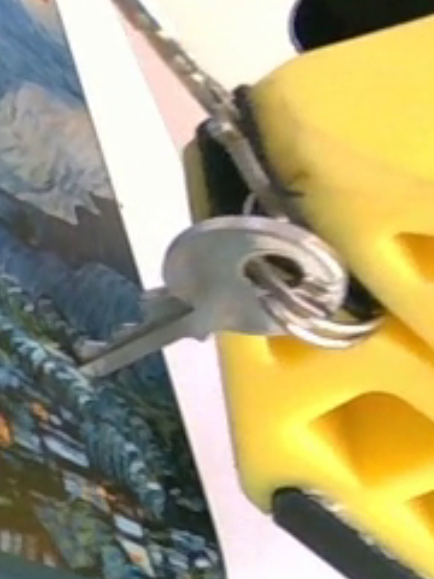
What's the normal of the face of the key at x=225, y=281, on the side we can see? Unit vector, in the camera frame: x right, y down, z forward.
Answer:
(-0.45, 0.53, -0.72)
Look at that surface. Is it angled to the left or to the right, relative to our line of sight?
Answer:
Left
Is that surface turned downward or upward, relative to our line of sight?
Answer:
Down
